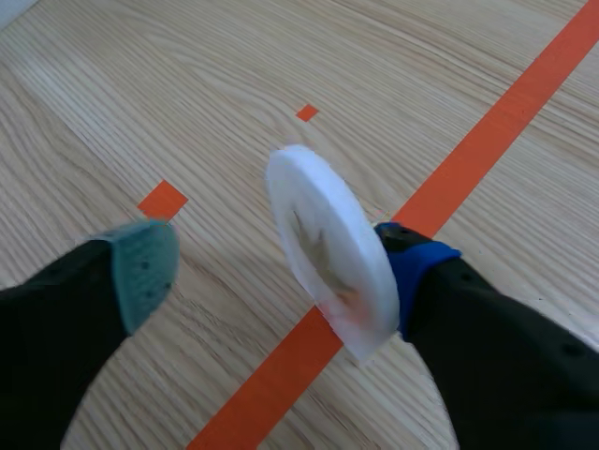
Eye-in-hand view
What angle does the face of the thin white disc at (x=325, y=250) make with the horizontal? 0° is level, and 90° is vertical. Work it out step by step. Normal (right, down, forward): [-0.82, 0.47, -0.32]
Up: [-0.09, -0.41, -0.91]
Result: 80 degrees.
